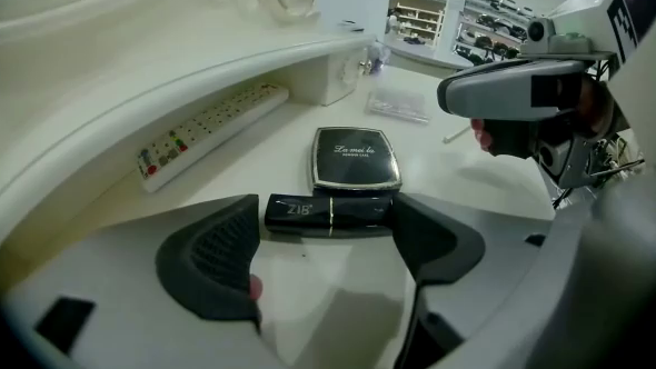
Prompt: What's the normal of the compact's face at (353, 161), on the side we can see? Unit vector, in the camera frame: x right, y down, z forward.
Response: x=0.05, y=-0.54, z=-0.84

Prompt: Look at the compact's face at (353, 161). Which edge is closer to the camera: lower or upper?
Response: The lower edge

